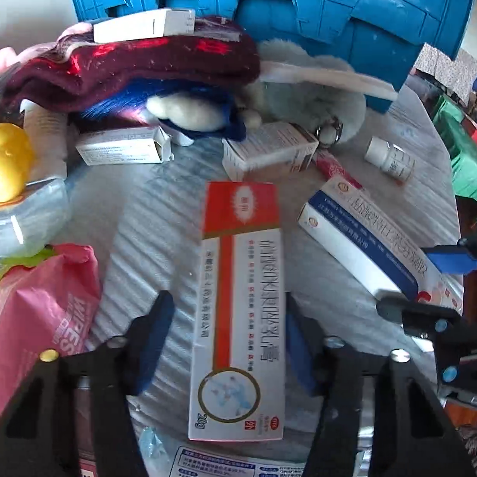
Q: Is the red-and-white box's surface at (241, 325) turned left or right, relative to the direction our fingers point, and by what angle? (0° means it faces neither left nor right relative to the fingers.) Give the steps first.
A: Normal (right, down, forward): (0.02, -0.47, -0.88)
Fingers: (-0.08, -0.27, 0.96)
Result: 5 degrees left.
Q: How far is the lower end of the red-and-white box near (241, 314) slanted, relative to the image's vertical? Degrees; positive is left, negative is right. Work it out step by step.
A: Ends: lower (239, 444); upper (239, 181)
Result: 0
